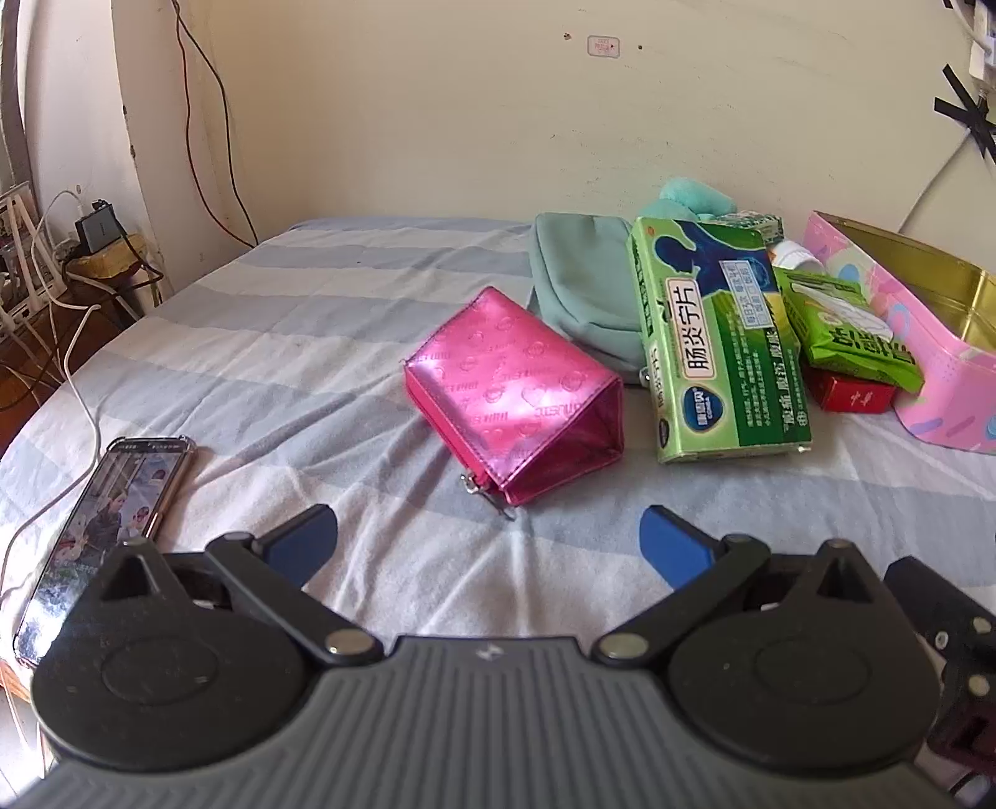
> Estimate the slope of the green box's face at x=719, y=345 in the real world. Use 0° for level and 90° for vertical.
34 deg
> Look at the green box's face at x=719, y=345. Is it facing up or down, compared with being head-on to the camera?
up
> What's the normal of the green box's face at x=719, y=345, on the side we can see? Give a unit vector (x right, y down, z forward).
(0.02, -0.28, -0.96)
